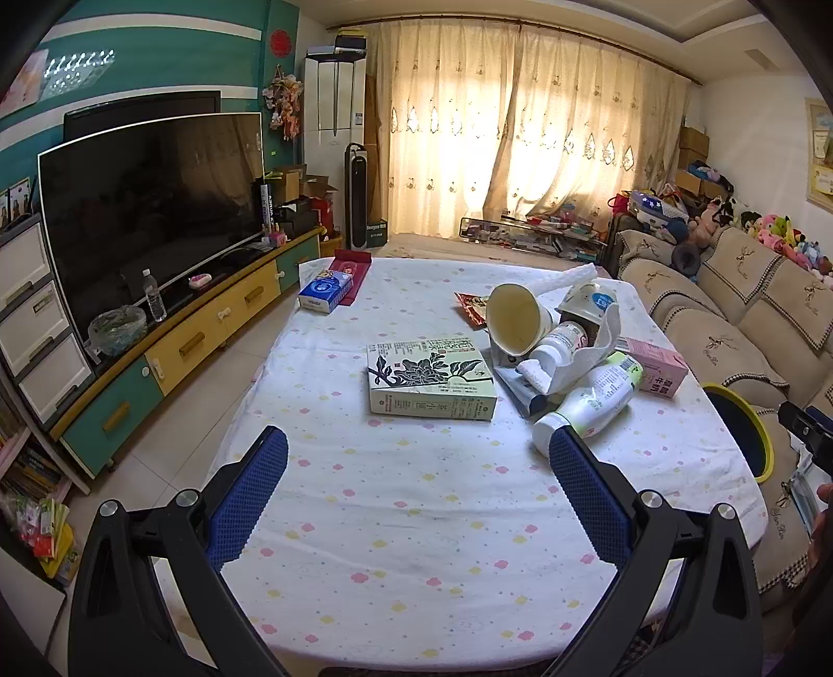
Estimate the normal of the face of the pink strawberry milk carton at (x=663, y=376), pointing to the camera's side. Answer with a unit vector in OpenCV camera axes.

[-0.22, 0.27, -0.94]

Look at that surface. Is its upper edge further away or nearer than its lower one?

nearer

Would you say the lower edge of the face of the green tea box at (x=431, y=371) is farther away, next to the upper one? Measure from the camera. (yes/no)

no

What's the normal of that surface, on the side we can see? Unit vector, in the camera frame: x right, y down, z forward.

[0.02, -0.80, -0.61]

